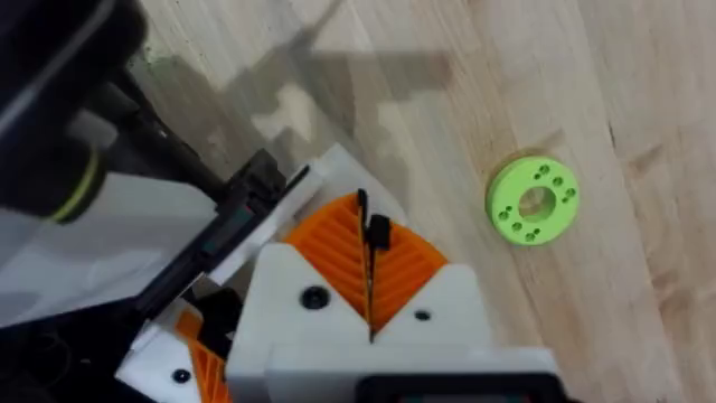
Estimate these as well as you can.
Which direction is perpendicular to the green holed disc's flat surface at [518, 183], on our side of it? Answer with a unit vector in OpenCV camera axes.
x=0.07, y=0.30, z=-0.95
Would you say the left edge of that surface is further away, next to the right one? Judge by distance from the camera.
no
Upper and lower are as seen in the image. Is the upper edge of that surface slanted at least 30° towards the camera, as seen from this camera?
no
